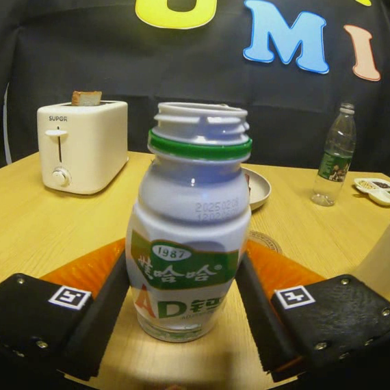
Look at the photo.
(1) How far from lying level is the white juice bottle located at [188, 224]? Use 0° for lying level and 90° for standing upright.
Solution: 78°
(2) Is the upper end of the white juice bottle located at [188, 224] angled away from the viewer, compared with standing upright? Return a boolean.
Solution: True
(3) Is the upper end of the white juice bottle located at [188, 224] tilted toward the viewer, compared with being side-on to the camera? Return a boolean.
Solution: True
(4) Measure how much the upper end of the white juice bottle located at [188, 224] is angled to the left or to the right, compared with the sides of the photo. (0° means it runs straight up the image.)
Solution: To the right by 10°
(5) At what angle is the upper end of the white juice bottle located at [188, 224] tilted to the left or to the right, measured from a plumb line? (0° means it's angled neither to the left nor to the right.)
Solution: To the right by 3°
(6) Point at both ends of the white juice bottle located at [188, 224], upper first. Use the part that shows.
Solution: [207, 103] and [165, 341]
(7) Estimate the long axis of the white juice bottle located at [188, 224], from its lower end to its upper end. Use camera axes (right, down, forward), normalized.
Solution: (0.14, -0.94, -0.30)
